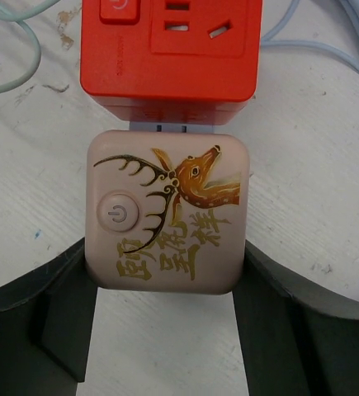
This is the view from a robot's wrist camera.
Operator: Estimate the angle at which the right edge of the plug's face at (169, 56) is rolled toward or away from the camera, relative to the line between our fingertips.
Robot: 3° toward
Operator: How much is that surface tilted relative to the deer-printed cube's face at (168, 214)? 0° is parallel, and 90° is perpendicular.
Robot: 2°
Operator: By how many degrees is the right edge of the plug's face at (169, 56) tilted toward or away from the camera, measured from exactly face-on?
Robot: 3° toward
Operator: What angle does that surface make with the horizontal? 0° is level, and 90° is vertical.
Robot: 2°
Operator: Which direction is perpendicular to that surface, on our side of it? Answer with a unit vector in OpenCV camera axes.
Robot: x=-0.03, y=0.11, z=-0.99
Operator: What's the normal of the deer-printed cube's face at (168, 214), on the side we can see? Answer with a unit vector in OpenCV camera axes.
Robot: x=-0.01, y=0.08, z=-1.00
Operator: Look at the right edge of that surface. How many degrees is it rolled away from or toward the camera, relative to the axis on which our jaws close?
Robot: 2° toward
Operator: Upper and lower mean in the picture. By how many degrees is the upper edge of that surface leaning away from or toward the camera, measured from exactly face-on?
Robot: 7° toward
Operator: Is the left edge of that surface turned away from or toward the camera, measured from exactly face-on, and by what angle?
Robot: 3° away
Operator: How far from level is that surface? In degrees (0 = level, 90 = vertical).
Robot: 1°
